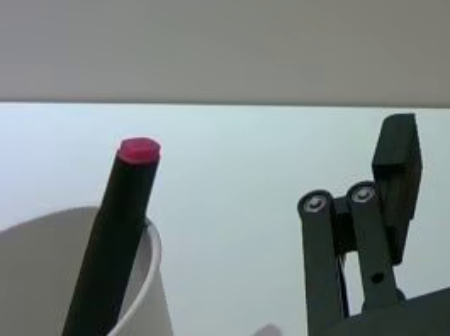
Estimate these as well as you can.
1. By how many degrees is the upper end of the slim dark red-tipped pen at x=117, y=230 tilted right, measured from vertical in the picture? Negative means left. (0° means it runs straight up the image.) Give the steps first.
Ends: upper x=143, y=137; lower x=86, y=335
Result: 16
